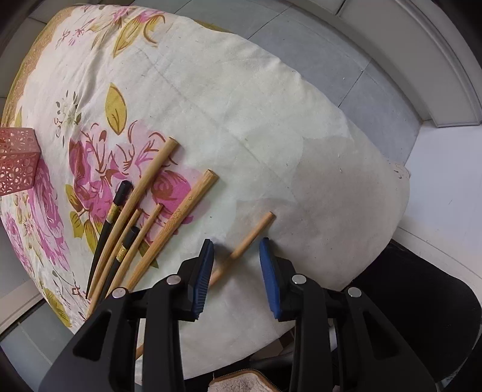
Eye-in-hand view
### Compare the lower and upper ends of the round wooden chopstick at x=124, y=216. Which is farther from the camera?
Lower

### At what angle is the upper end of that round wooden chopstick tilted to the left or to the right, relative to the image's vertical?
28° right

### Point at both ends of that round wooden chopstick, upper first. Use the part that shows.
x=174, y=139 and x=88, y=298

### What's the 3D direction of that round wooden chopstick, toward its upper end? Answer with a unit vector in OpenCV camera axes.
(0.66, -0.73, -0.17)

